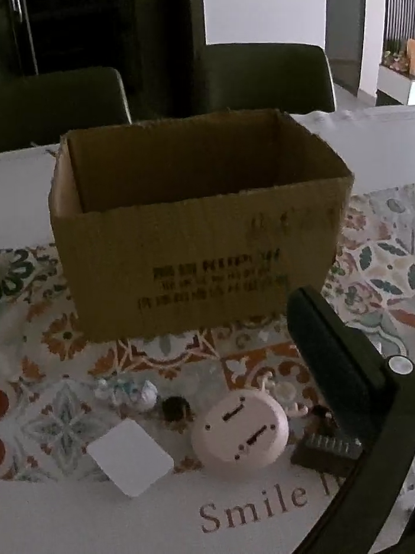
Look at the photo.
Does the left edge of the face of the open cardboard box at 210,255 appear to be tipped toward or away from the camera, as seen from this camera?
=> toward
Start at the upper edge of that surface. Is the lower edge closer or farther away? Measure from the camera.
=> farther away
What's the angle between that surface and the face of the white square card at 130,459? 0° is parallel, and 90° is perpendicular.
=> 89°
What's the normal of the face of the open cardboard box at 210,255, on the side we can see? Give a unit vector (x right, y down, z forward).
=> (0.21, 0.73, -0.65)
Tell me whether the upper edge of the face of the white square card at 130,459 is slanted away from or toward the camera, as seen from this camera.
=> away
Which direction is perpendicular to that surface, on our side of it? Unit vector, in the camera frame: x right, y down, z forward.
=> (0.03, -0.66, -0.75)
